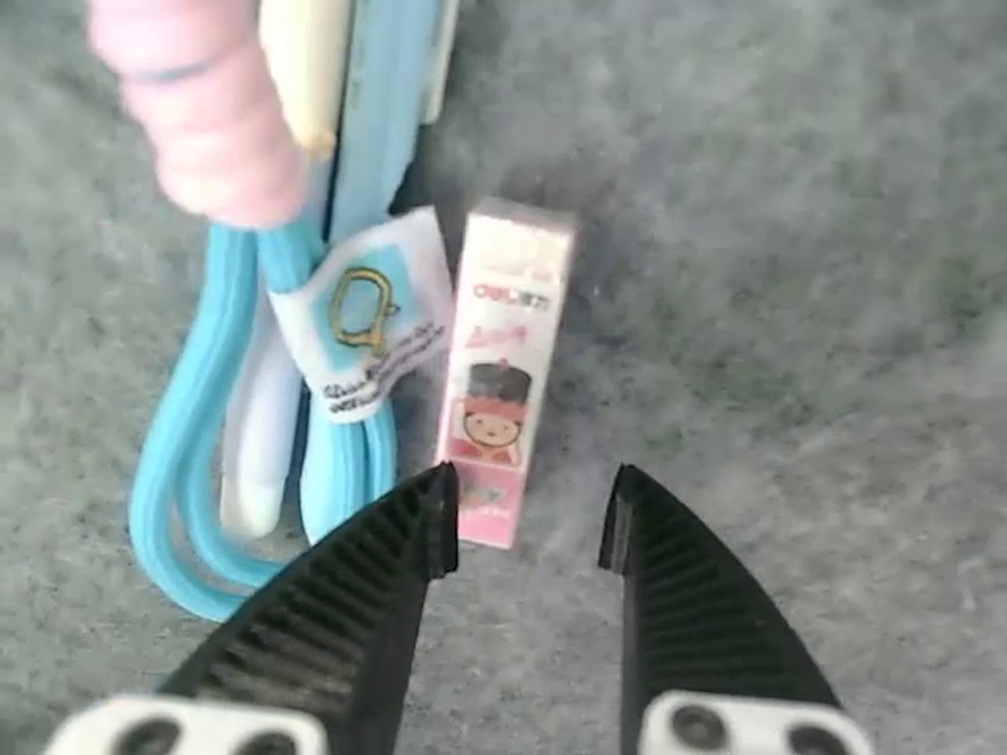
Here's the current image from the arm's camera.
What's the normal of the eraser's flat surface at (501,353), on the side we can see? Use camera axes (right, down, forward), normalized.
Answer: (-0.08, 0.47, -0.88)
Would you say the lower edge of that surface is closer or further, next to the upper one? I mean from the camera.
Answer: Further
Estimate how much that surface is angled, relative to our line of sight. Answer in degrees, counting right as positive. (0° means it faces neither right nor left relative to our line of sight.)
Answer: -5
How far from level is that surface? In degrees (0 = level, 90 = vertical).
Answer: 3°
